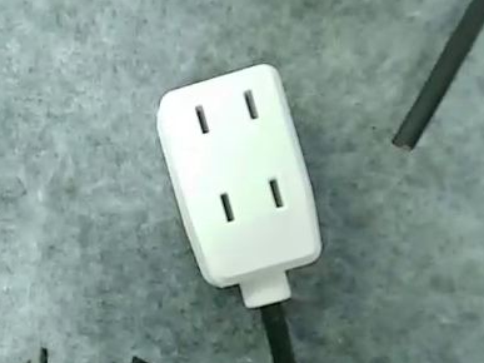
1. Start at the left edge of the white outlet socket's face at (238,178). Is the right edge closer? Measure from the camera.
No
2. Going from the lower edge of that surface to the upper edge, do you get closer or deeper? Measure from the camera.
Deeper
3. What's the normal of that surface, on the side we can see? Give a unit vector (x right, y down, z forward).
(0.19, -0.14, -0.97)
